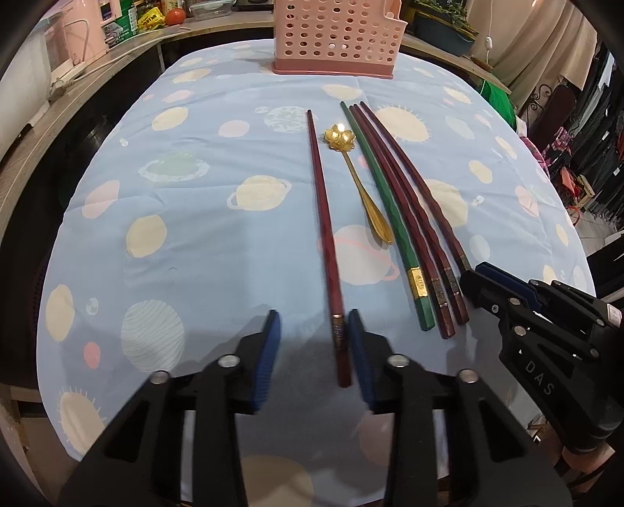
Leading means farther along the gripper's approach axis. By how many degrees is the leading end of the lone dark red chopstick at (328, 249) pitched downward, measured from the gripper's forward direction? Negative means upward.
-50

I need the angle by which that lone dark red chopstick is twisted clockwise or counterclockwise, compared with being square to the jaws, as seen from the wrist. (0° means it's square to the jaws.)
CCW by 7°

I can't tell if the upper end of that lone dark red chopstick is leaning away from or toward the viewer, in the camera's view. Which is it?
away

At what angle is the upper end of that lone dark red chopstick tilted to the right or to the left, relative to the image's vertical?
left by 8°

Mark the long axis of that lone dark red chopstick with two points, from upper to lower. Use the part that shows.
(308, 110) and (345, 388)

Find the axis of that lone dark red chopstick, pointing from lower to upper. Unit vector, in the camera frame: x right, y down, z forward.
(-0.09, -0.90, 0.42)

